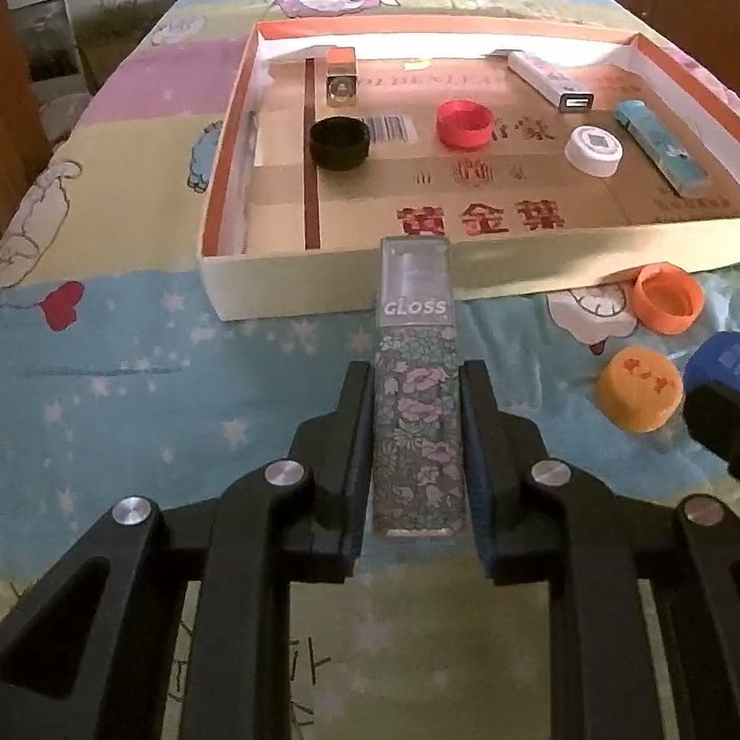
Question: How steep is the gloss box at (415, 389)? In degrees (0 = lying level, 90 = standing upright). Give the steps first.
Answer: Ends: upper (411, 237); lower (420, 540)
Axis, lower to upper (right, down, forward): x=0.02, y=-0.91, z=0.42
Up: x=0.00, y=-0.51, z=-0.86
Result: 6 degrees.

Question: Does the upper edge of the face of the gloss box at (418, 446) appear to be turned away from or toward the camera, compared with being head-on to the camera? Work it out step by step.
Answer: Normal (right, down, forward): x=-0.07, y=-0.39, z=-0.92
Result: Away.

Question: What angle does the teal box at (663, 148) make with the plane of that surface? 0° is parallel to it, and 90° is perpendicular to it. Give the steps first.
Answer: Ends: lower (702, 197); upper (621, 101)
Axis, upper to lower (right, down, forward): x=0.15, y=0.86, z=-0.48
Other normal: x=-0.07, y=-0.39, z=-0.92
Result: 5 degrees.

